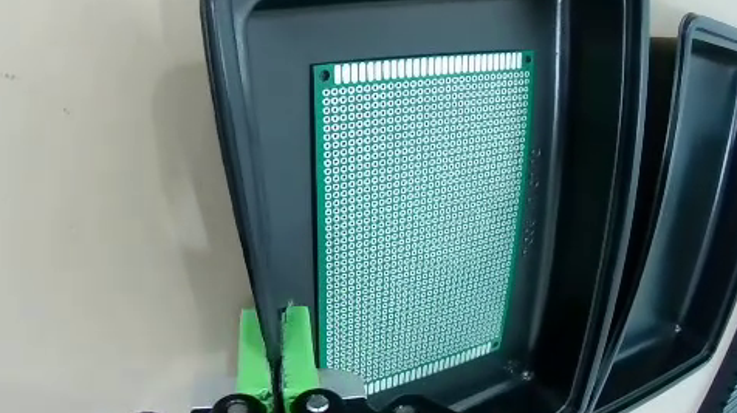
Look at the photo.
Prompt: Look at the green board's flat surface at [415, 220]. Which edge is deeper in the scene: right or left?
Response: Right.

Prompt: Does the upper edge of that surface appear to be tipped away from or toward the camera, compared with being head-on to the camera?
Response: Toward.

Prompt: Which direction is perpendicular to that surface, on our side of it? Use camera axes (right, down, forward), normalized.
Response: [0.46, 0.35, -0.82]

